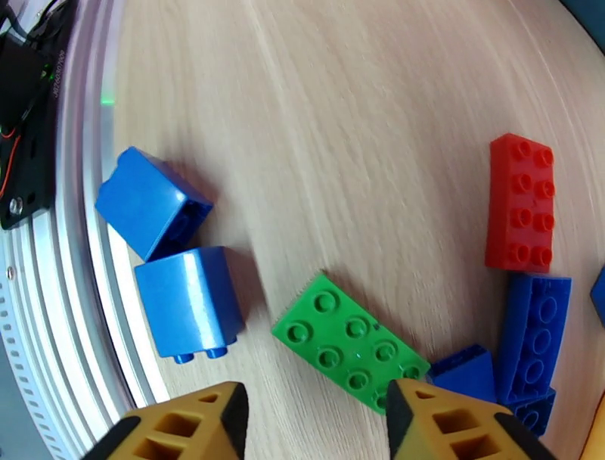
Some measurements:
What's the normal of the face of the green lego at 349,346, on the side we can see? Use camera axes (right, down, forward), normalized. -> [-0.06, -0.02, -1.00]
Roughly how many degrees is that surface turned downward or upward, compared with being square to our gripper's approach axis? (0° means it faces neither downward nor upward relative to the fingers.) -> upward by 27°
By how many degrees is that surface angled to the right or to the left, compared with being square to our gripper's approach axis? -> to the left by 1°
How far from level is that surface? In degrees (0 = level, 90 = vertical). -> 1°
